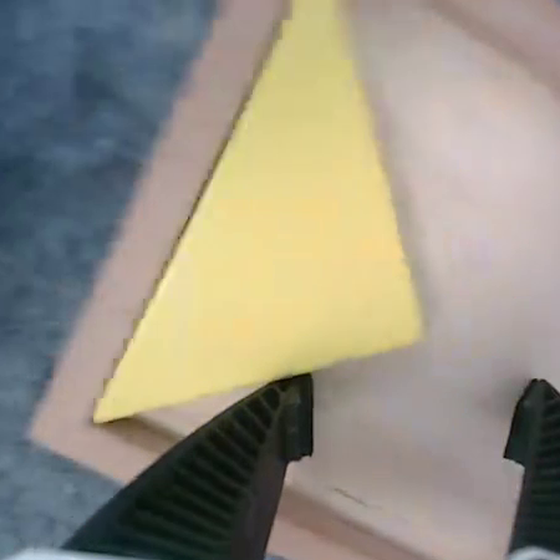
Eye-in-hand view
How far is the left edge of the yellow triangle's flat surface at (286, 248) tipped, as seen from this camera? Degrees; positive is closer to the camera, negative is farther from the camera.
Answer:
-5
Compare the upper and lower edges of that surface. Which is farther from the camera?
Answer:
the lower edge
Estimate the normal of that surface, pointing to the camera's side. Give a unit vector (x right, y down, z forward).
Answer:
x=-0.09, y=0.25, z=-0.96
